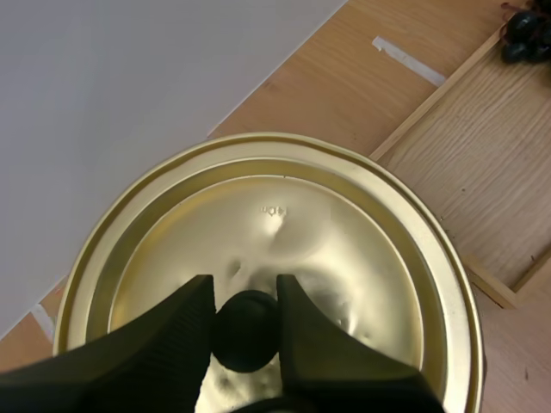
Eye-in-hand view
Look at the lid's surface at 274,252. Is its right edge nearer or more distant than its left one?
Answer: nearer
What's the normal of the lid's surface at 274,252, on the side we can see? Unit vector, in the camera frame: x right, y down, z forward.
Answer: [-0.14, -0.18, -0.97]
